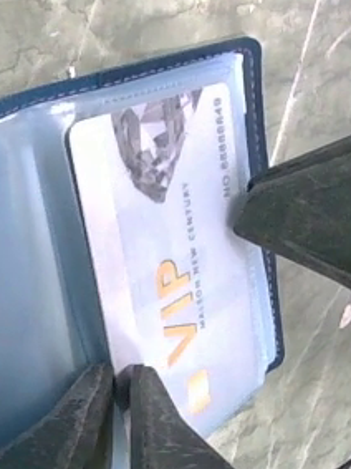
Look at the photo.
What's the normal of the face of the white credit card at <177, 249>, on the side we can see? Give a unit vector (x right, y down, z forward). x=0.77, y=0.12, z=-0.63
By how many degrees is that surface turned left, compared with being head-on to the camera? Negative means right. -51
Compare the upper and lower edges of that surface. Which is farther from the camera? the lower edge
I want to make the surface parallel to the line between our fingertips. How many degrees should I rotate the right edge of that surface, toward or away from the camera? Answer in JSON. {"turn": "toward", "degrees": 49}
